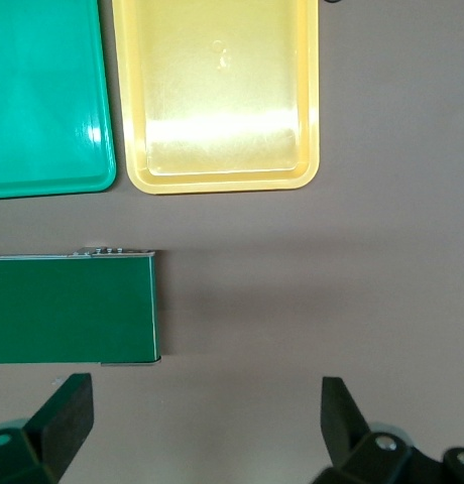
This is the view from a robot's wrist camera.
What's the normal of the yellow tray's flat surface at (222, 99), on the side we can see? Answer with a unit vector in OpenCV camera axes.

(-0.02, 0.18, -0.98)

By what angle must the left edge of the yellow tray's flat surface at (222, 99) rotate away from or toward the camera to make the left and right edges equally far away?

Turn it 2° toward the camera

